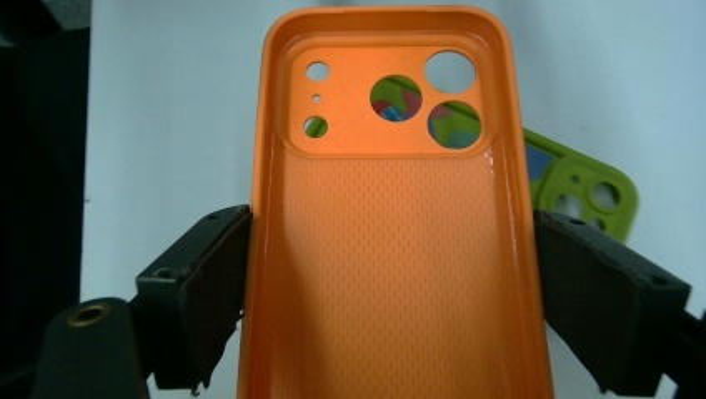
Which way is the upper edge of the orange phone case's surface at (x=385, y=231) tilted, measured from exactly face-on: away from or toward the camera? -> Away from the camera
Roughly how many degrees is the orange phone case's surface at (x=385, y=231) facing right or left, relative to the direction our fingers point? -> Left by 2 degrees
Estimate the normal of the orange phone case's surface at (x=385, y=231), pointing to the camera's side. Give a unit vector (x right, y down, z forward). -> [-0.02, -0.27, -0.96]
